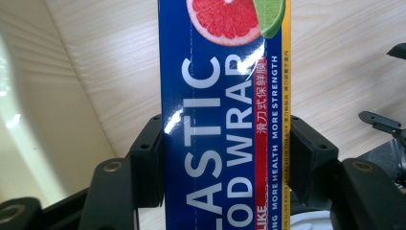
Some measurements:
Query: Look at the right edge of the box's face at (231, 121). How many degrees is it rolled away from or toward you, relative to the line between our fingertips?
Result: Away by 1°
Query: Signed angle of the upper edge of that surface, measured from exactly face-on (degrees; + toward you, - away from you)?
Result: 5
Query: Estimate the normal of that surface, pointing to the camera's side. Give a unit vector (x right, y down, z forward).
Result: x=0.02, y=0.05, z=-1.00
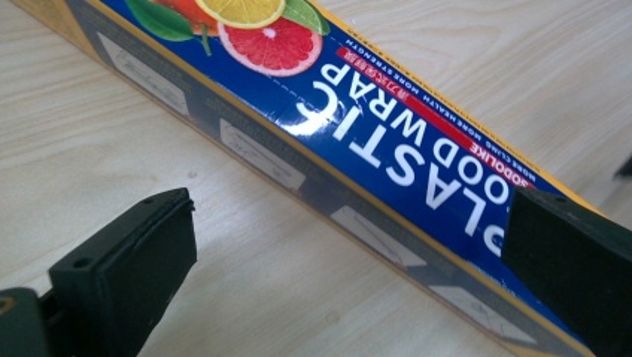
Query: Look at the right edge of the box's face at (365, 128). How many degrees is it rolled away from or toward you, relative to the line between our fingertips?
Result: Away by 13°
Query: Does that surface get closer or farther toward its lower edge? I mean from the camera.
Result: Closer
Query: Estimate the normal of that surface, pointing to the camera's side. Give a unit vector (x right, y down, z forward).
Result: x=0.22, y=-0.28, z=-0.93
